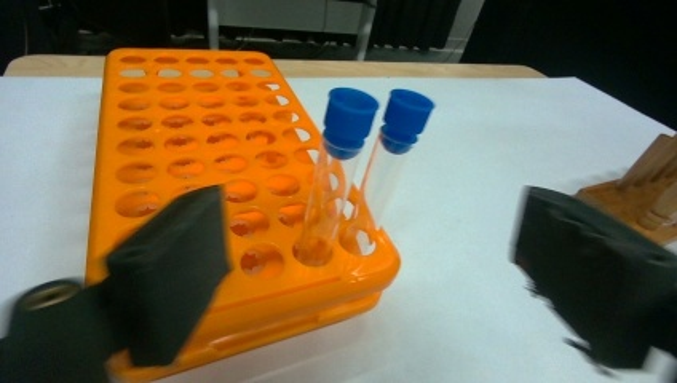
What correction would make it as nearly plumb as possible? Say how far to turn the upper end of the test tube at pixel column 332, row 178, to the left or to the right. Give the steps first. Ends: upper column 356, row 90; lower column 309, row 265
Axis, lower to upper (right, down, forward): (0.22, -0.76, -0.62)
Up: (0.19, -0.74, -0.65)
Result: turn it to the left by 2°
